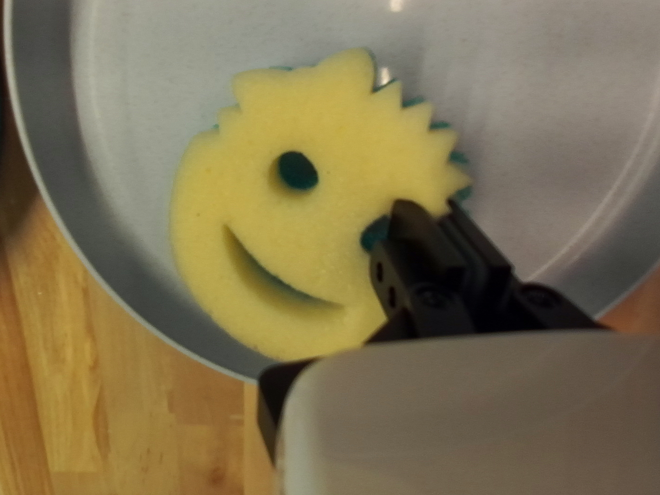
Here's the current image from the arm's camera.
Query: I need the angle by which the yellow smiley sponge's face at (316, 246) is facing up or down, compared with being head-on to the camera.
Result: 17 degrees down.
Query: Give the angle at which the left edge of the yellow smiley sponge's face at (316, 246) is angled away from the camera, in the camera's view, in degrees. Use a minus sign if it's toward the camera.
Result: 4
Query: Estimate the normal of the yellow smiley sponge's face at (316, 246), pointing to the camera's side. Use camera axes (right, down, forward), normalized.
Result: (-0.03, 0.30, -0.95)
